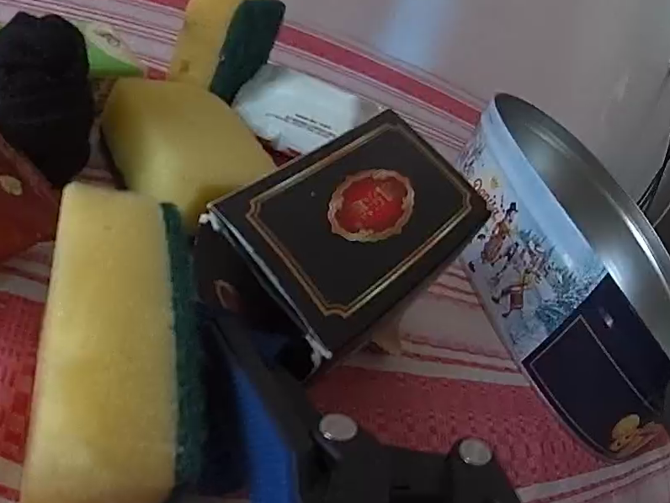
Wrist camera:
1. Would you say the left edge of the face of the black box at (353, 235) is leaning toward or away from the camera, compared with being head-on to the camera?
Toward the camera.
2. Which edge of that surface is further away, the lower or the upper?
The upper edge.
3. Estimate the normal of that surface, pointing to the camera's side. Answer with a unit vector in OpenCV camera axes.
(0.38, -0.51, -0.77)
